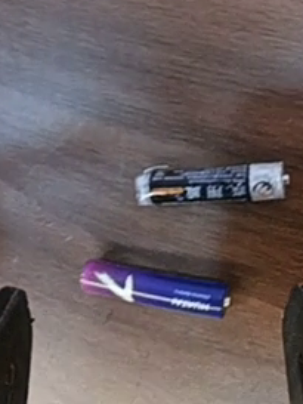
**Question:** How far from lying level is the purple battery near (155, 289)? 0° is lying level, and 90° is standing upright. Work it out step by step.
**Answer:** Ends: left (81, 274); right (230, 300)
Axis, right to left (right, down, forward): x=-0.94, y=-0.13, z=0.30
Up: x=-0.32, y=0.02, z=-0.95
Result: 1°

